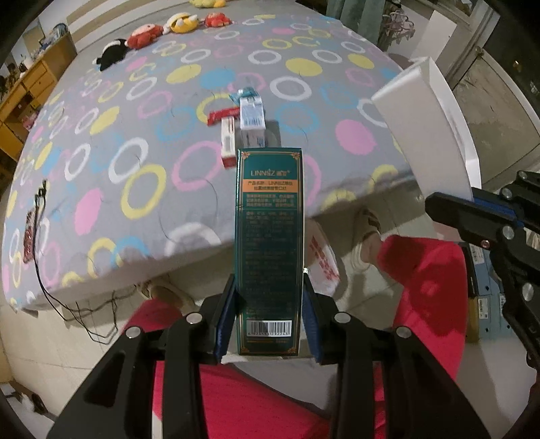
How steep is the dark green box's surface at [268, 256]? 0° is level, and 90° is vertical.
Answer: 15°
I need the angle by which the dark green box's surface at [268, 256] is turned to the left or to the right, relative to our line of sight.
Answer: right by 1°
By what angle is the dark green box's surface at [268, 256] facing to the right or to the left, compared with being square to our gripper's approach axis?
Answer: right by 1°
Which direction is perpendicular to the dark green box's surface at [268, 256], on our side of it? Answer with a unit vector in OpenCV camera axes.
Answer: (0.03, -0.07, -1.00)
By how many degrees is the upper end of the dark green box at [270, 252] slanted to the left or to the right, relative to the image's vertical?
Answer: left by 2°
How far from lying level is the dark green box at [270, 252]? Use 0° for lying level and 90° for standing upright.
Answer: 15°
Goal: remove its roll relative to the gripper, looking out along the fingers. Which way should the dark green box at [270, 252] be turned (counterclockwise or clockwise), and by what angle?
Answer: turn it CW by 3°
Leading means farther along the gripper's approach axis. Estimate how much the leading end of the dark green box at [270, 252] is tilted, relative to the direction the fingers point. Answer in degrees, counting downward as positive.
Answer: -73
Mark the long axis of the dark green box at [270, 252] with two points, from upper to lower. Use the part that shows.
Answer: [266, 148] and [273, 356]
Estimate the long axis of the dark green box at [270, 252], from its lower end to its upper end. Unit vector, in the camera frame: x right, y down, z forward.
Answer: (-0.04, -1.00, 0.07)
